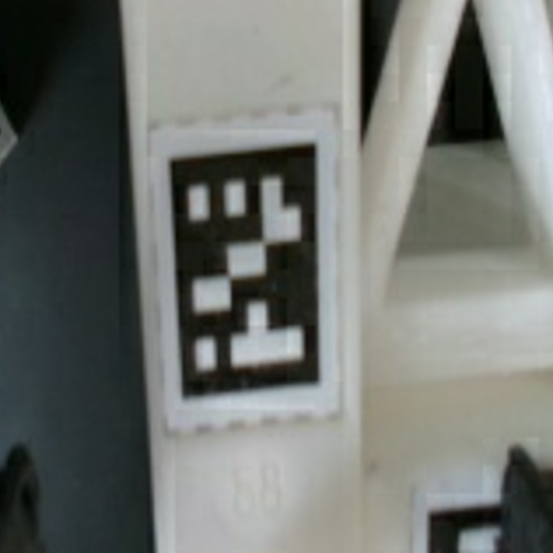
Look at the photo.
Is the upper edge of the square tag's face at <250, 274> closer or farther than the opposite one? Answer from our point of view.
closer
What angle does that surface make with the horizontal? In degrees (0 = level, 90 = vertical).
2°
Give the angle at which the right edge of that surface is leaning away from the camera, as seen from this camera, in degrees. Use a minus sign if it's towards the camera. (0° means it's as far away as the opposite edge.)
2
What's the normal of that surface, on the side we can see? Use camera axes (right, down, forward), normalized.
x=0.09, y=0.34, z=-0.94
